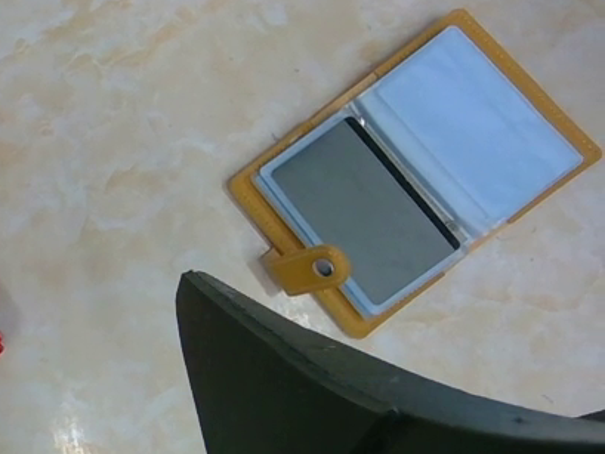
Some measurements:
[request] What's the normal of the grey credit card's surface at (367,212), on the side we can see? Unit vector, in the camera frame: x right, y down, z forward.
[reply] x=0.35, y=-0.10, z=-0.93
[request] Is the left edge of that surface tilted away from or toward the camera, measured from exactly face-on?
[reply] toward
